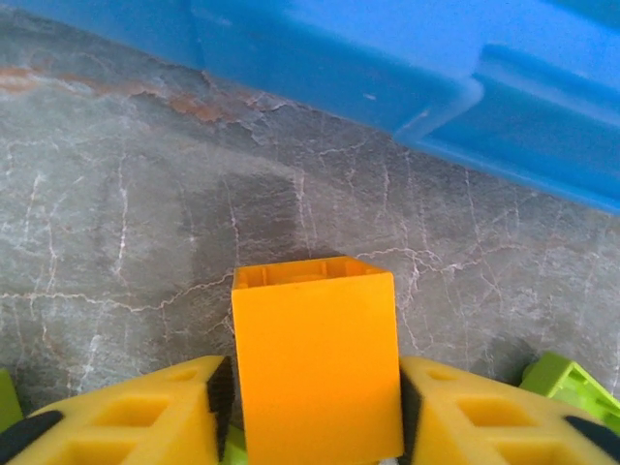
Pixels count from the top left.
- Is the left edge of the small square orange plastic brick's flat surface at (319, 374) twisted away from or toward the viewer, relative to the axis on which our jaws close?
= Toward the viewer.
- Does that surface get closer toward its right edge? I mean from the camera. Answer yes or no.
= No.
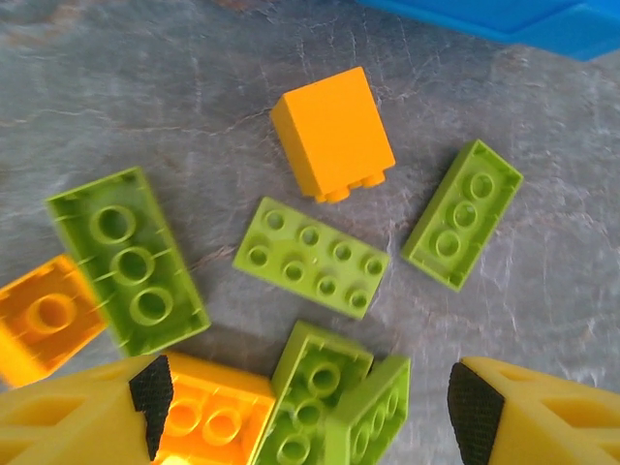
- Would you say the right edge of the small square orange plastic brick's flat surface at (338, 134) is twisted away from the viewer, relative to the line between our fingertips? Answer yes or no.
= Yes.
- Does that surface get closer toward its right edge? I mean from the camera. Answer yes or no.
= No.
